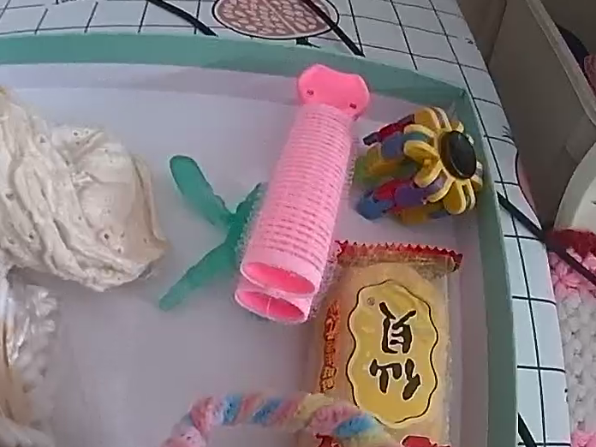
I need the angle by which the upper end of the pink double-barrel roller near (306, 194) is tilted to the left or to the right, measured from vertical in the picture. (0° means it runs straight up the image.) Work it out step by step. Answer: Ends: upper (340, 70); lower (267, 318)
Result: 17° to the right
